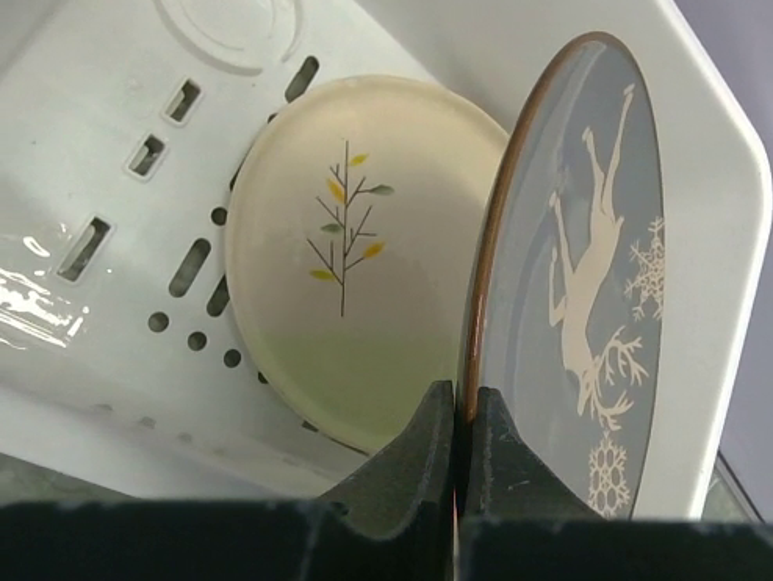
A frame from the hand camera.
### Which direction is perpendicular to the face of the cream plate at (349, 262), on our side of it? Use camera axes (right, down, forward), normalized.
[0.45, -0.13, -0.88]

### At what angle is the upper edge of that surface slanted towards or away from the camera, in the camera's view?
away by 11°

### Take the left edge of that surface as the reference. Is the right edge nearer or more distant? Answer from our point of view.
more distant

